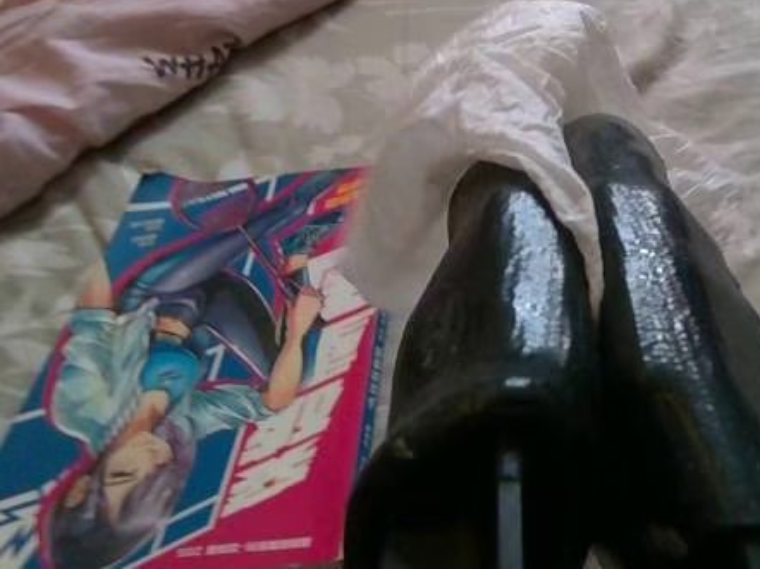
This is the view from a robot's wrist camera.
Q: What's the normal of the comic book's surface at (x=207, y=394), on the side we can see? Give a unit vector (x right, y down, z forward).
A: (-0.22, -0.63, -0.74)
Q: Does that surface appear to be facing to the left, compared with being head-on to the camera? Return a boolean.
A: true
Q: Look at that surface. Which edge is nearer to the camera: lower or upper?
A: lower
